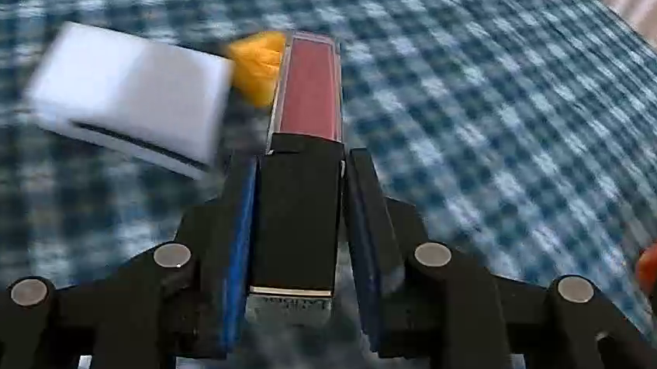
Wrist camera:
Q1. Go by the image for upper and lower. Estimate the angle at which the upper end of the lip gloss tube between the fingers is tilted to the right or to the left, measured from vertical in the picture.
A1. 5° to the right

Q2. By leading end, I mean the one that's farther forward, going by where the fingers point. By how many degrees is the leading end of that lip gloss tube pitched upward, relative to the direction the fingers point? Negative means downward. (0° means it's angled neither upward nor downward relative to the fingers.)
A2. 26

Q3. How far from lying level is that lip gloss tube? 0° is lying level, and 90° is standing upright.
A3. 2°

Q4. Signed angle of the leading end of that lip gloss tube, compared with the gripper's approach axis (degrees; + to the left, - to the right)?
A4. -5

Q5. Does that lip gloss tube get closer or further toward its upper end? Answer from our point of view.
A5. Further

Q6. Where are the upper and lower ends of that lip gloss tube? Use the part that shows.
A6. (313, 33) and (288, 323)

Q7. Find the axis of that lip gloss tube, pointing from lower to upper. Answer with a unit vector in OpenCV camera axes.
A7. x=0.04, y=-0.85, z=0.52

